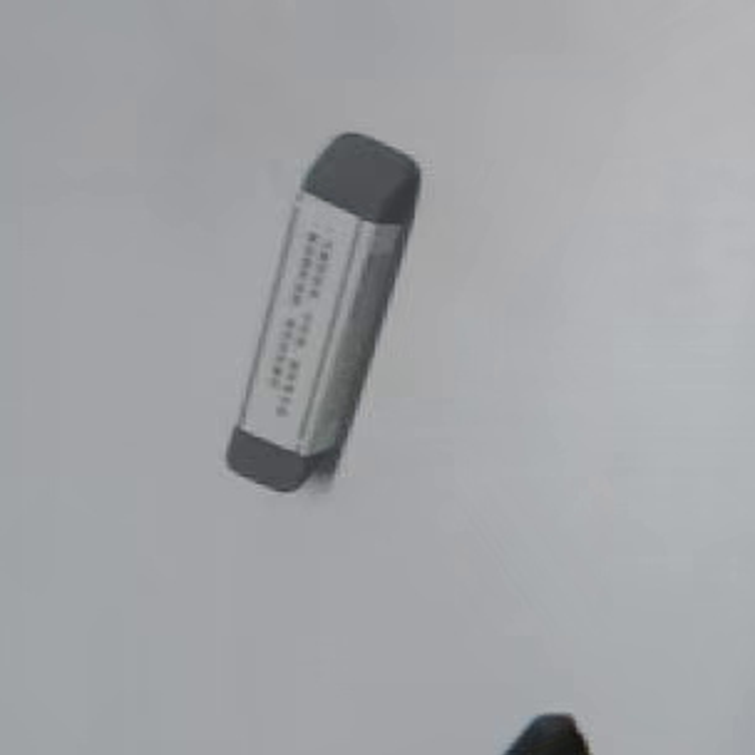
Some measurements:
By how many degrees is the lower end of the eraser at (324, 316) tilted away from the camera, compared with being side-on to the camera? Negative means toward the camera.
12
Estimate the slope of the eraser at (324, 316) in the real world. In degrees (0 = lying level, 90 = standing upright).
3 degrees
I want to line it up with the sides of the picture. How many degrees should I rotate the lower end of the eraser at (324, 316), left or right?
Turn it right by 16 degrees
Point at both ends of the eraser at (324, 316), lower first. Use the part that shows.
(275, 489) and (373, 140)
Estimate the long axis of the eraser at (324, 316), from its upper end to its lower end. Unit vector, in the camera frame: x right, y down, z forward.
(-0.28, 0.93, 0.24)
